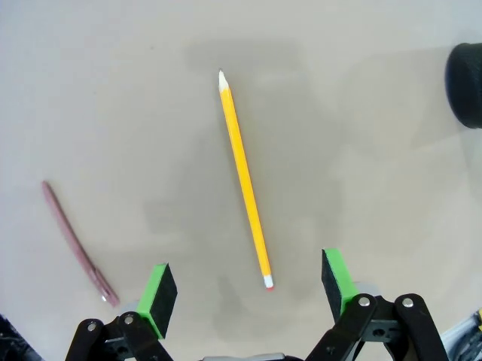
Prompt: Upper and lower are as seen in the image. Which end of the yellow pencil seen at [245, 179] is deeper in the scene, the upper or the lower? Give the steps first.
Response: Ends: upper [219, 70]; lower [270, 289]
Axis, lower to upper (right, down, forward): x=-0.22, y=-0.93, z=-0.29
Result: Lower.

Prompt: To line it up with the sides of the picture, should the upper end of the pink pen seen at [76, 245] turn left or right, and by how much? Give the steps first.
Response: Ends: upper [42, 181]; lower [116, 306]
Result: Turn it right by 31 degrees.

